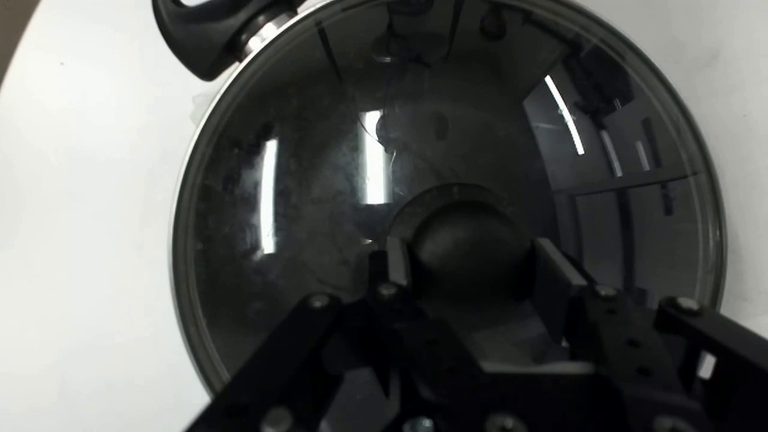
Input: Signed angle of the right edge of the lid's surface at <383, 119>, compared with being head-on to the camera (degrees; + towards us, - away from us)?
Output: -1
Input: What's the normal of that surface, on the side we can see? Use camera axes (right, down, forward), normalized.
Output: x=0.03, y=0.03, z=-1.00
